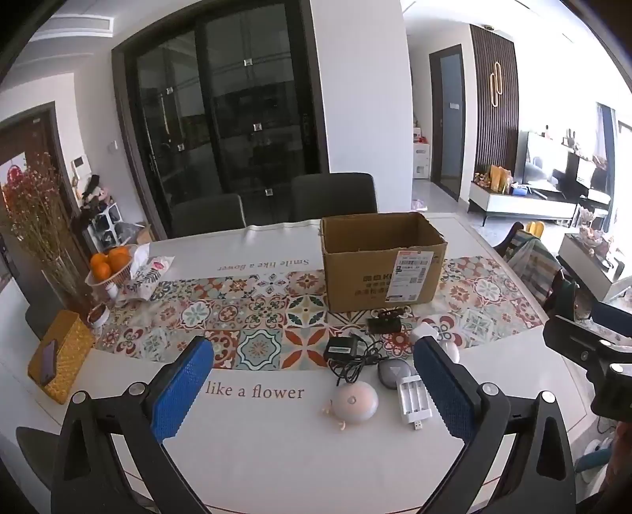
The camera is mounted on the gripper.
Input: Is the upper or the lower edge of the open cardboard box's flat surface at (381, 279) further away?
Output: The lower edge.
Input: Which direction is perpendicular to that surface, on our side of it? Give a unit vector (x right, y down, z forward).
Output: x=0.00, y=0.57, z=-0.82
